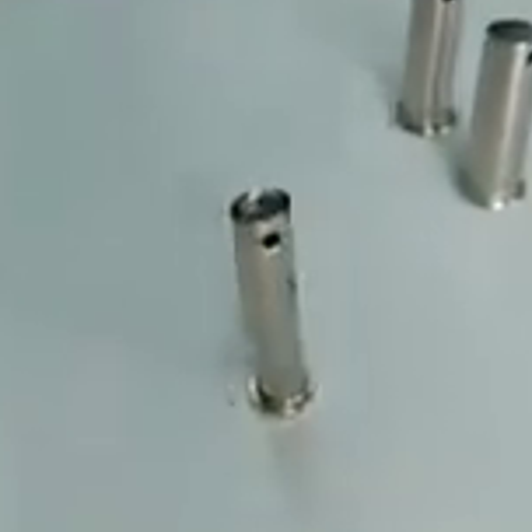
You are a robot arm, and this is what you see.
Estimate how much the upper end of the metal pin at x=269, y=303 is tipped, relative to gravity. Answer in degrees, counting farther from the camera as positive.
2
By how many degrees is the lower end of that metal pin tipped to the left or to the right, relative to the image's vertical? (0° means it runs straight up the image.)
To the right by 7°
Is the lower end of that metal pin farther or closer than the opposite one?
Farther
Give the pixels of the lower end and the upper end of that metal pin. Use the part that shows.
x=284, y=415 and x=258, y=189
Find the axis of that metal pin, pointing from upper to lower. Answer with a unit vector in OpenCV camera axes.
[0.09, 0.77, 0.63]
